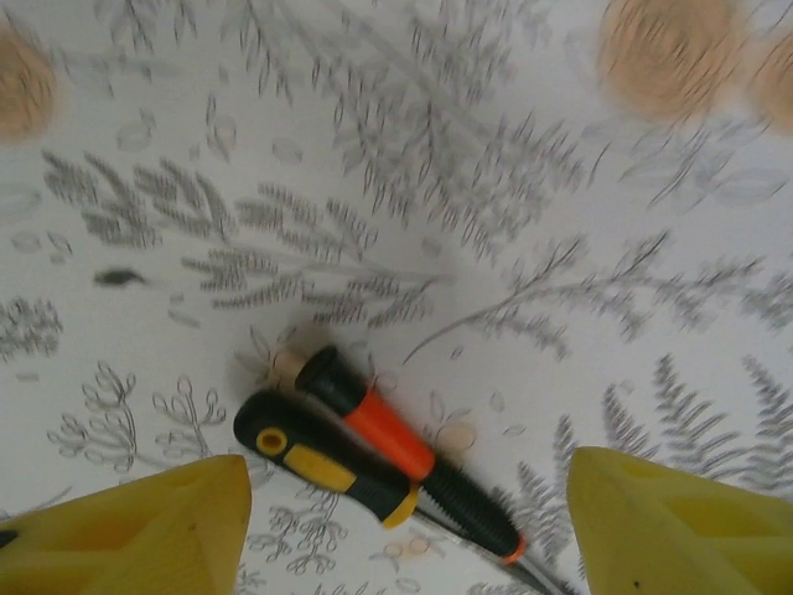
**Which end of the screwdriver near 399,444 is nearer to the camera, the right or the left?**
The left end

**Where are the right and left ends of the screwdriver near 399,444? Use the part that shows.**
521,556 and 291,342

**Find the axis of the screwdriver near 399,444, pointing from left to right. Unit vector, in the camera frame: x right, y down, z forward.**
(0.65, 0.70, 0.28)

